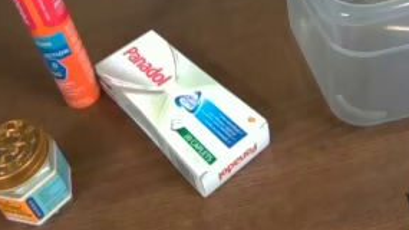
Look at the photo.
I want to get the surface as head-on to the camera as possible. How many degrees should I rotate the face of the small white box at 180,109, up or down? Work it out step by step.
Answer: Normal (right, down, forward): [-0.14, -0.61, -0.78]
Result: turn it down by 39 deg
